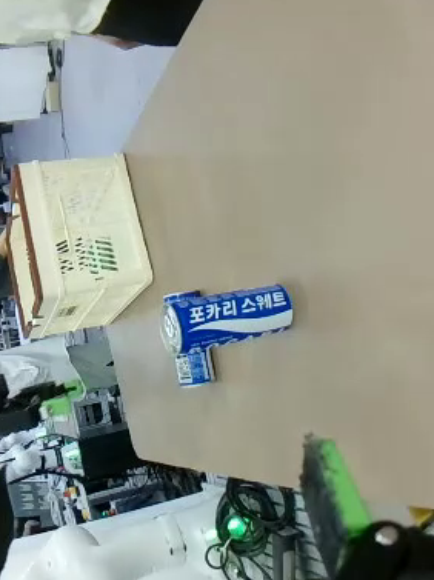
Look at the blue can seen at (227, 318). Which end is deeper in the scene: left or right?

The right end

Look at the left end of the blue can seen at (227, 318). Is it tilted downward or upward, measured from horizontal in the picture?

Downward

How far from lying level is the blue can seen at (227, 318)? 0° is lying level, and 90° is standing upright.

81 deg

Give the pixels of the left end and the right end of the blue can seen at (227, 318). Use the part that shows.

(161, 330) and (292, 305)

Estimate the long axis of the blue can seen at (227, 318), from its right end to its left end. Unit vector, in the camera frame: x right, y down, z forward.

(-0.94, 0.17, -0.30)

